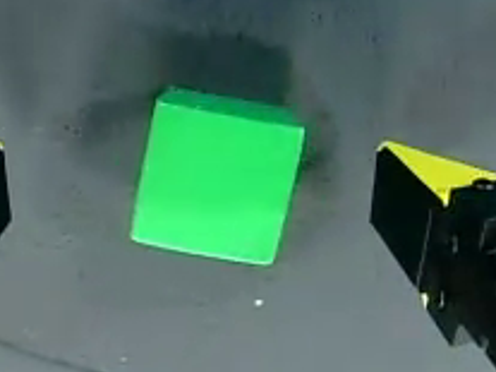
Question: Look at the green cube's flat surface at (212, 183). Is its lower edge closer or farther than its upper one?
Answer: Farther.

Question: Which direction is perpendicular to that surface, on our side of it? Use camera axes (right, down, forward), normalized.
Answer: [0.08, 0.28, -0.96]

